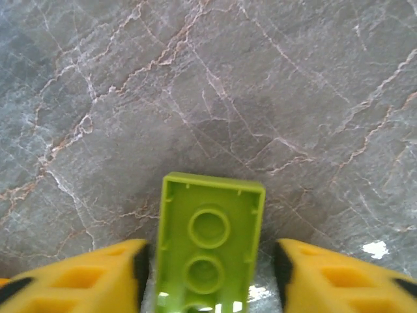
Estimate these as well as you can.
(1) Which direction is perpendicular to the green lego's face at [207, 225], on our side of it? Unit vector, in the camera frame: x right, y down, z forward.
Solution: [-0.08, 0.11, -0.99]
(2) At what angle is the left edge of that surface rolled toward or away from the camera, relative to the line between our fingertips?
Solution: Away by 4 degrees
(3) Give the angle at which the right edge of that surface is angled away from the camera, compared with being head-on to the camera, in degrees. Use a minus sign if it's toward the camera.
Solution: -5
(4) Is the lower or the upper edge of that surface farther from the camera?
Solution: Lower
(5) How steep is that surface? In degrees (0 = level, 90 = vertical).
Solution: 0 degrees
